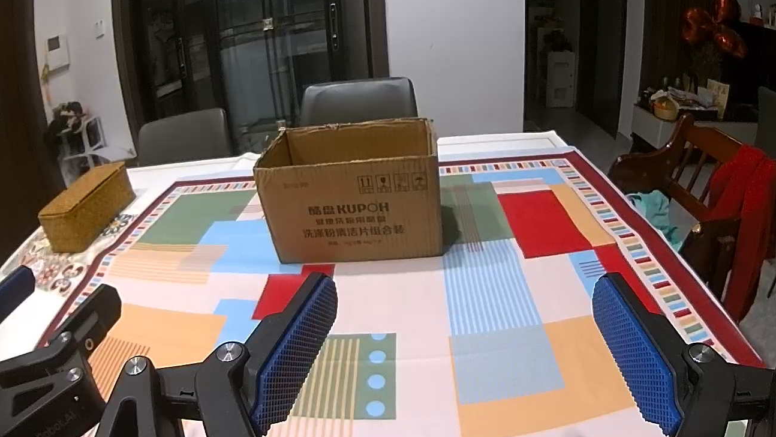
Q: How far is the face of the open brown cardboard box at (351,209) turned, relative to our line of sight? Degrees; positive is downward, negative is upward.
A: 33
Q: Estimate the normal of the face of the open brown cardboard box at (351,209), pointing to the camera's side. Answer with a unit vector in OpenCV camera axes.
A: (-0.06, 0.56, -0.83)
